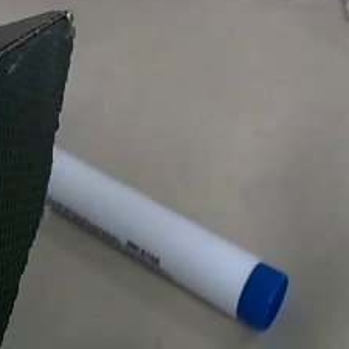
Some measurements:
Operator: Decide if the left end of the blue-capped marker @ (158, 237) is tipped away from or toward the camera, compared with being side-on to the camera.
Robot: Away
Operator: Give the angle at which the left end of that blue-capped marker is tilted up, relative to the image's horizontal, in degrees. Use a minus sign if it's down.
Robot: 32
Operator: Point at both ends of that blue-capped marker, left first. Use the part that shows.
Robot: (44, 166) and (279, 310)
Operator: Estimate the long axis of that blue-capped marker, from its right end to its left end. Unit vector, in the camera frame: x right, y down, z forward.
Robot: [-0.79, -0.42, 0.46]
